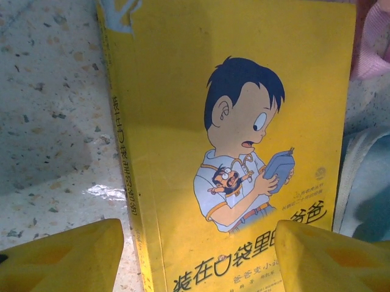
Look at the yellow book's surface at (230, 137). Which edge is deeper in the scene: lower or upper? The lower edge
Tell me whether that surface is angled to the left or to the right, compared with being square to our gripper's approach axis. Right
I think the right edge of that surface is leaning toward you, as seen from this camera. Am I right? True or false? False
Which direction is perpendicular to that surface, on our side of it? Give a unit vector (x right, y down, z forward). (0.41, 0.28, -0.87)
